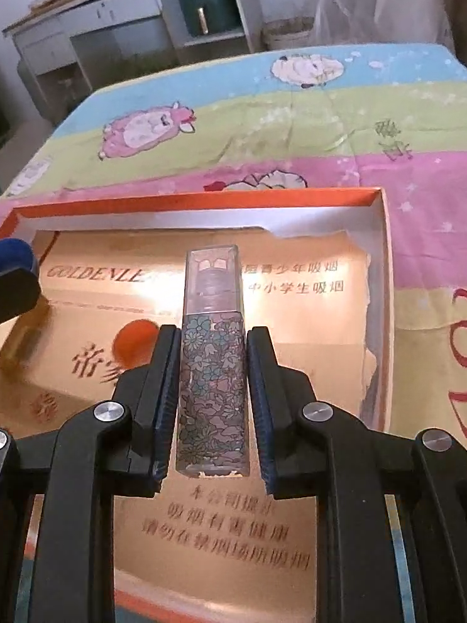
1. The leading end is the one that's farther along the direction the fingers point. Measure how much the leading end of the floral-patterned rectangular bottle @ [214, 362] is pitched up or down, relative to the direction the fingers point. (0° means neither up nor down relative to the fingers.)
Up by 36 degrees
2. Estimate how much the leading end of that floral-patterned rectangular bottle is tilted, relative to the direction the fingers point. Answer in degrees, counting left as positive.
1
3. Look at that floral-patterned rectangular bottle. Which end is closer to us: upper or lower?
Lower
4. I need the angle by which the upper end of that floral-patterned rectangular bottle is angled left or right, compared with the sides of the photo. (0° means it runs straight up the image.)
Left by 1 degree
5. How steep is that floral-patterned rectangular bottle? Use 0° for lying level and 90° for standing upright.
6 degrees
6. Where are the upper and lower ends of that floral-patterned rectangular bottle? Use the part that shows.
[212, 245] and [215, 477]
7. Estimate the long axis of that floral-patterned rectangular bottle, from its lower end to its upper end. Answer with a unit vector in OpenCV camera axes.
x=-0.04, y=-0.88, z=0.47
